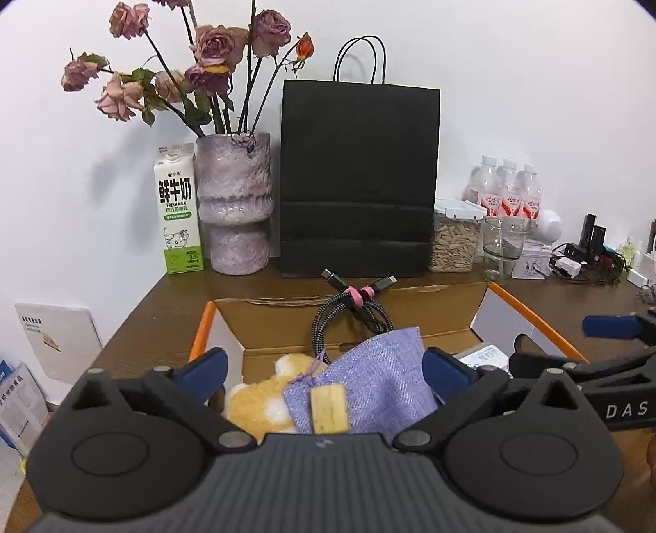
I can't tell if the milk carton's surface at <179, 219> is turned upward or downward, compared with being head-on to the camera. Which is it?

down

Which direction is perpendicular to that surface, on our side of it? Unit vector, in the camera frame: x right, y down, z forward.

(0.30, 0.36, -0.88)

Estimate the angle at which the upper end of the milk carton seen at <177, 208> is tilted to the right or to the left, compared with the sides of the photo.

left by 6°

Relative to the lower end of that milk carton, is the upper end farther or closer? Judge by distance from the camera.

closer

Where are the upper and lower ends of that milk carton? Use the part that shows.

<173, 144> and <186, 273>

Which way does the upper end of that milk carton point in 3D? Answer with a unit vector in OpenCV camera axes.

(0.01, -0.93, -0.36)

